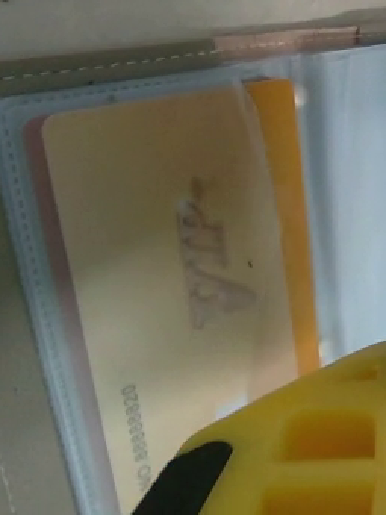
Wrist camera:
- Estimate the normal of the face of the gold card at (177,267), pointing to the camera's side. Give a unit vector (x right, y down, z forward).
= (0.46, 0.27, -0.85)
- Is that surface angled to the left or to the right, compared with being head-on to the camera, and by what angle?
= 27 deg right.
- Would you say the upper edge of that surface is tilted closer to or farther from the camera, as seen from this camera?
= Closer.
